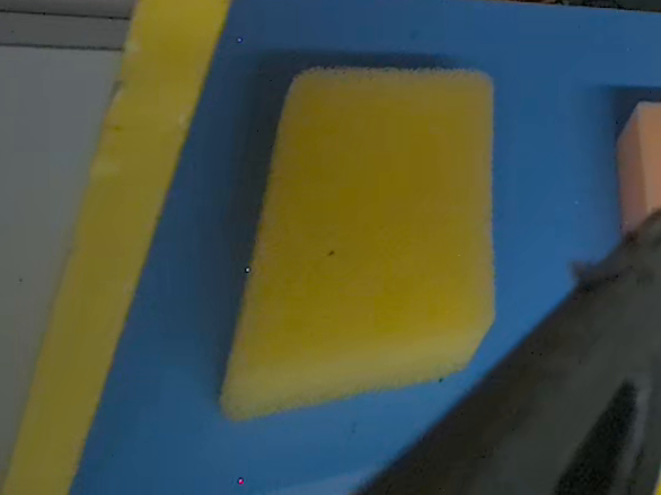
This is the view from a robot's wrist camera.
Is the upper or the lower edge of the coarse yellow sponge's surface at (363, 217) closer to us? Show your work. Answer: Normal (right, down, forward): x=0.11, y=-0.50, z=-0.86
Result: Lower
